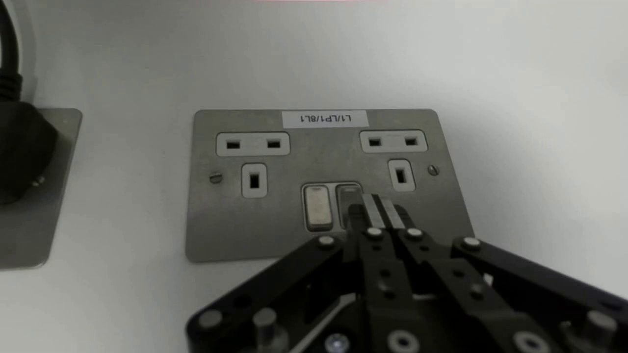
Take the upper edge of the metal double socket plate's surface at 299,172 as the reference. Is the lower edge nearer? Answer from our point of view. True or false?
True.
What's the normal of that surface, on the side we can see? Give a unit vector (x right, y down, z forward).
[0.12, -0.43, -0.89]
